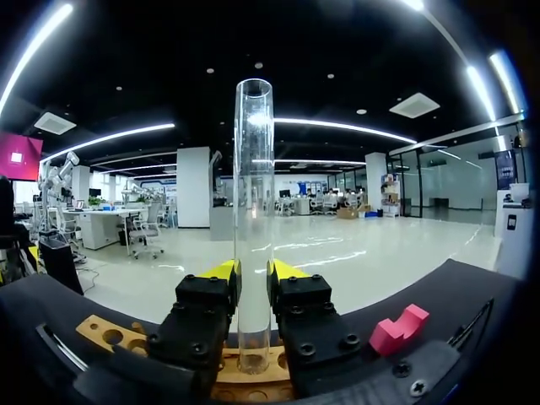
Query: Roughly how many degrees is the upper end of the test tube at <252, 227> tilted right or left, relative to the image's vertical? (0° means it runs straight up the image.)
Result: 0 deg
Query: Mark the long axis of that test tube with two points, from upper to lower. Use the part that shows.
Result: <253, 78> and <255, 372>
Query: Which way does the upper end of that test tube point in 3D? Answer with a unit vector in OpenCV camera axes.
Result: (-0.01, -1.00, 0.03)
